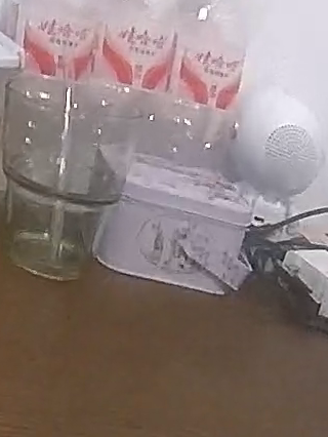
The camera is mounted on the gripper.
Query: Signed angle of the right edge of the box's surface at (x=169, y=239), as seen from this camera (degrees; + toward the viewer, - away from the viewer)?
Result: -15
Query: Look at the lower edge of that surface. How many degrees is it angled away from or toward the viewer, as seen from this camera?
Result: 19 degrees away.
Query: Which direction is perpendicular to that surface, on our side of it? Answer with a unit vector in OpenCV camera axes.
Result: (0.24, 0.29, -0.93)
